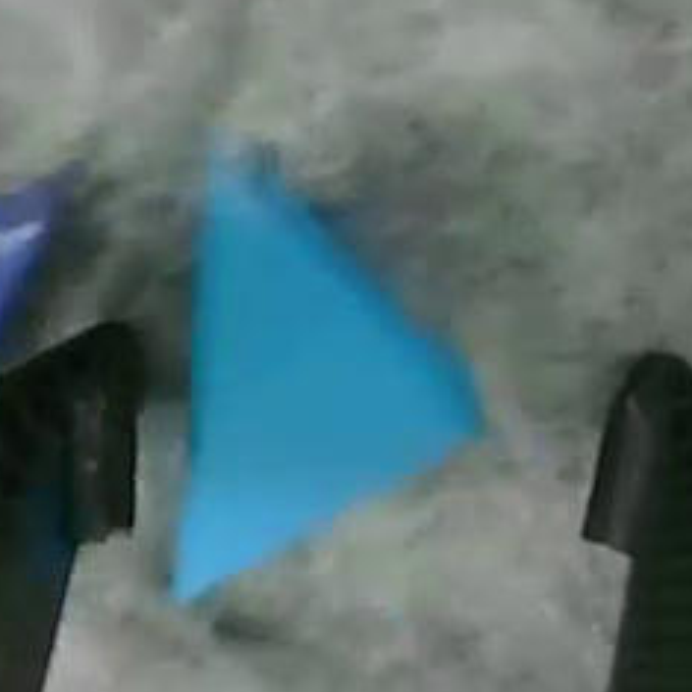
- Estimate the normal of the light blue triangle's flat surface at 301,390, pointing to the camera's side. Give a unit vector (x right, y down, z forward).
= (-0.01, 0.58, -0.81)
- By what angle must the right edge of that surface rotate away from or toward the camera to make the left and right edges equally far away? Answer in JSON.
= {"turn": "away", "degrees": 3}
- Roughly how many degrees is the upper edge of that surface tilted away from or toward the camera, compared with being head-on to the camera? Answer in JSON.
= {"direction": "toward", "degrees": 37}
